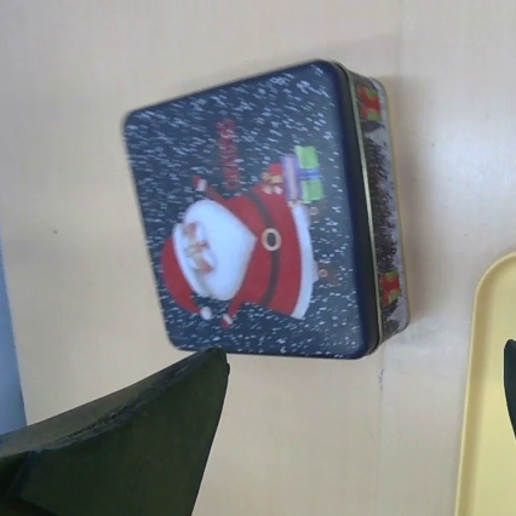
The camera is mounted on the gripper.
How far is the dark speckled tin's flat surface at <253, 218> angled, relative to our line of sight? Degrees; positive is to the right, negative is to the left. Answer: -37
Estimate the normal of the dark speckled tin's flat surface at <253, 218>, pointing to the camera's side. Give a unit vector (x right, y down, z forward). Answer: x=-0.60, y=0.13, z=-0.79
